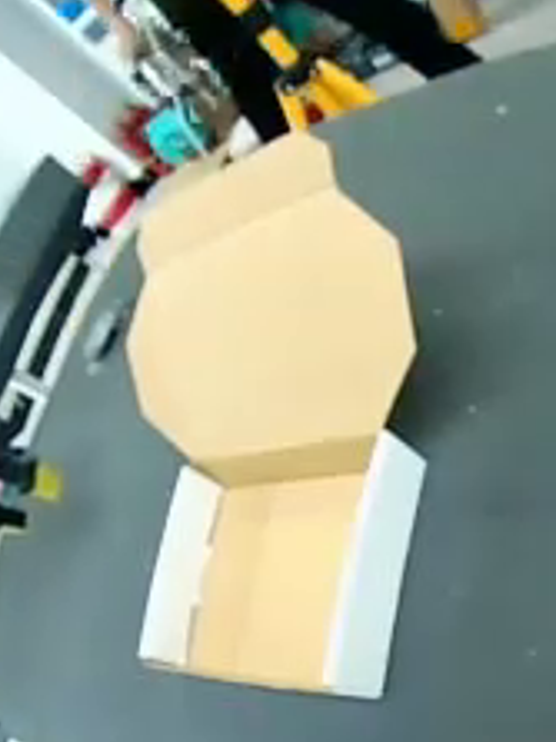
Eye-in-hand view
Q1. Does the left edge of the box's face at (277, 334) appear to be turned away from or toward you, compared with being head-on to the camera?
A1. Away.

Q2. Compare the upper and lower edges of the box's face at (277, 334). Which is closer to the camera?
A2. Upper.

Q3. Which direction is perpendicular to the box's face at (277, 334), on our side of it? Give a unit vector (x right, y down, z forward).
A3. (-0.69, 0.22, -0.69)

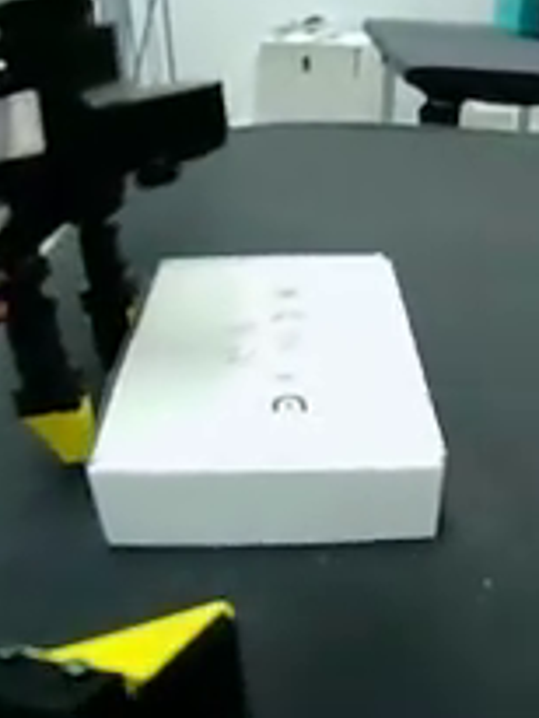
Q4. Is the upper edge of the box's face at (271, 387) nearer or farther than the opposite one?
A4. Farther.

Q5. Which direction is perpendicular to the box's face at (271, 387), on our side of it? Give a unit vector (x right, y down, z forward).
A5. (-0.04, -0.84, -0.54)

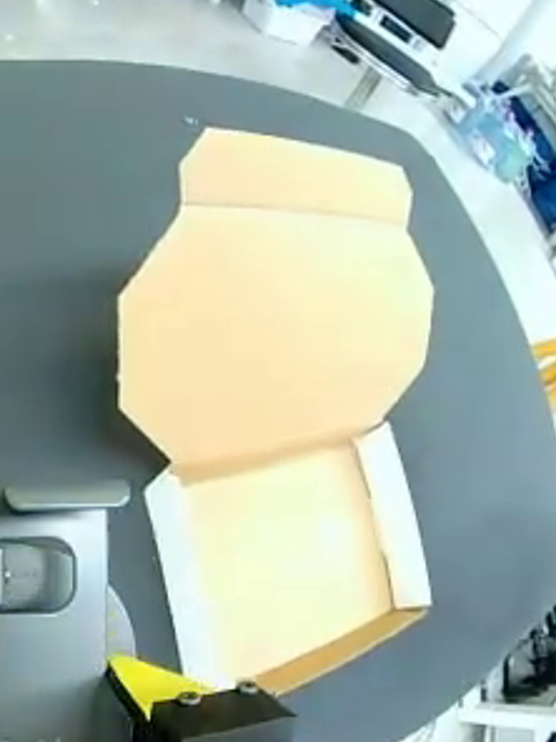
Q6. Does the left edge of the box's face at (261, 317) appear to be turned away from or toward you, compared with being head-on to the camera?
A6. Toward.

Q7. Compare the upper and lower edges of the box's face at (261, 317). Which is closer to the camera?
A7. Upper.

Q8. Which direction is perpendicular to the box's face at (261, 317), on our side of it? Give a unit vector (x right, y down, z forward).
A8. (0.65, 0.31, -0.70)

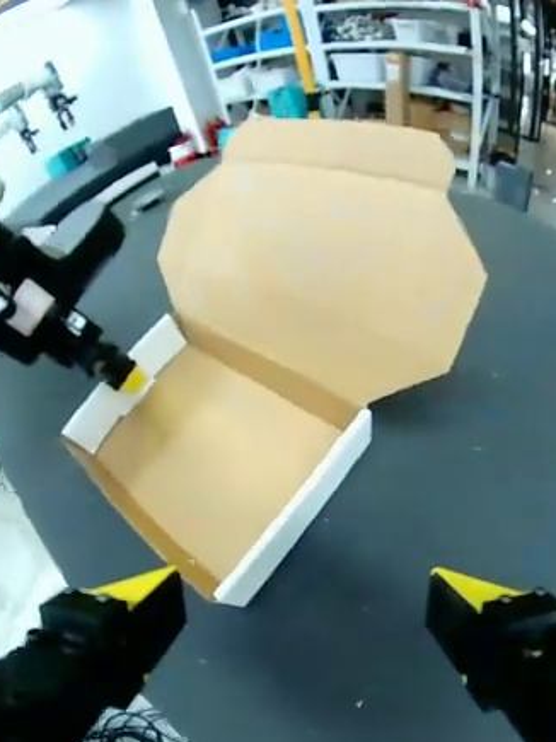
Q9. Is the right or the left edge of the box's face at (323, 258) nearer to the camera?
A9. Right.

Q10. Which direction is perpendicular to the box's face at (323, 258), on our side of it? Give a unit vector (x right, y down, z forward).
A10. (-0.59, 0.07, -0.81)

